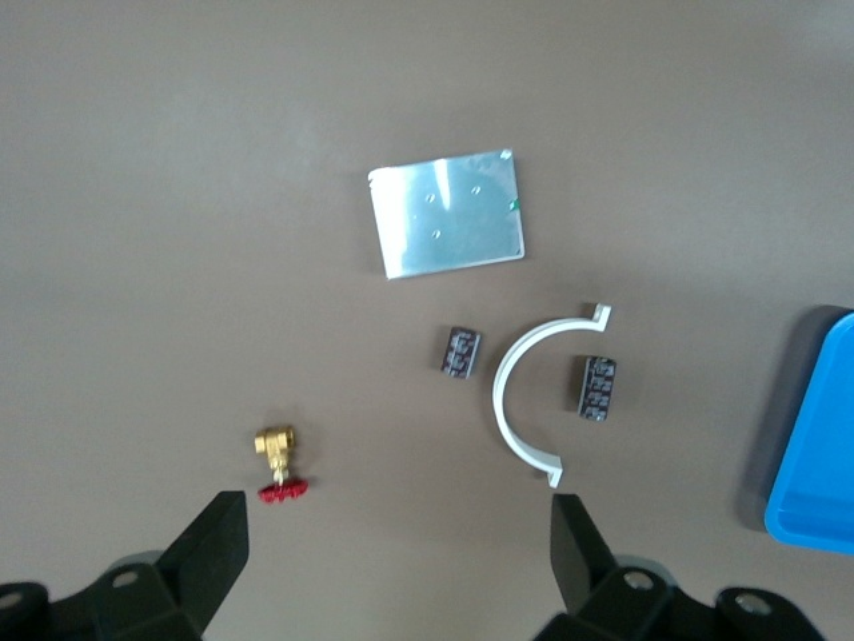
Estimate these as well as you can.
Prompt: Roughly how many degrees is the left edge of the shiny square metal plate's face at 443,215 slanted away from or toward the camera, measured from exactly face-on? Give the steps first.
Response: Normal (right, down, forward): (0.00, 0.22, -0.98)
Result: 2° toward the camera

